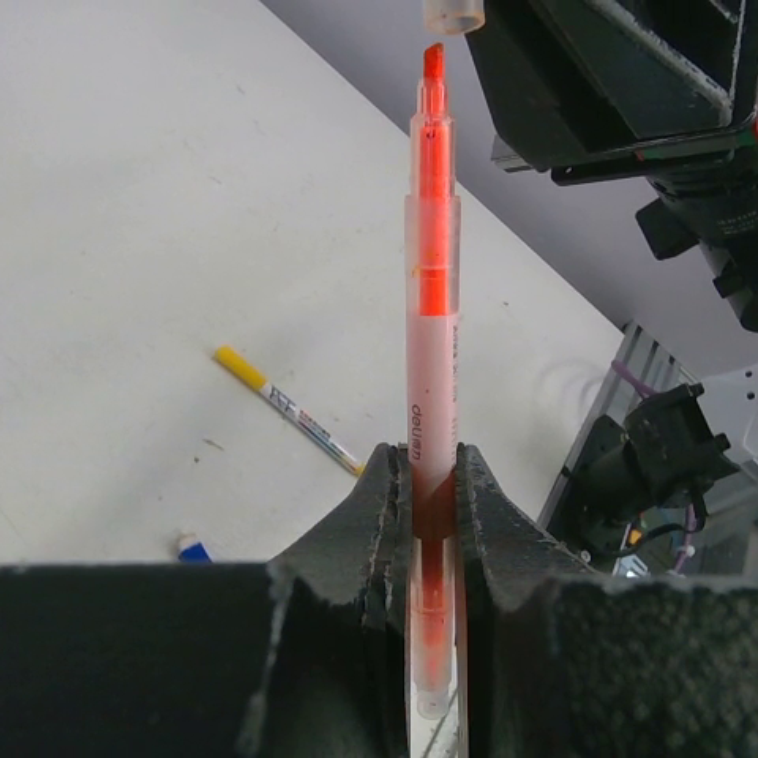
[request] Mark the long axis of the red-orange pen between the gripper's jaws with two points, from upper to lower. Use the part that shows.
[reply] (433, 44) and (433, 717)
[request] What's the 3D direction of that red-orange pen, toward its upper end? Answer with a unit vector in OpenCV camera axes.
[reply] x=-0.02, y=-0.97, z=-0.26
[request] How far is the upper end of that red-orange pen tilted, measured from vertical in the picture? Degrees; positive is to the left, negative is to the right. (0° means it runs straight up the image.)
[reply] 0
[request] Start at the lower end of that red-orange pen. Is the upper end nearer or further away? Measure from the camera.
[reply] nearer
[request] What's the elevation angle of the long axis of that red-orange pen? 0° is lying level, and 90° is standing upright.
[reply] 43°
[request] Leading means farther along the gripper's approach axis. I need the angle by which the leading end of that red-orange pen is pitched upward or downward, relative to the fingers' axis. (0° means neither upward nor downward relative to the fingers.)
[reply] upward by 55°
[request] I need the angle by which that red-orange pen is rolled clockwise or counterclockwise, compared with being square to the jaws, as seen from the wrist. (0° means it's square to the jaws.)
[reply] 0°
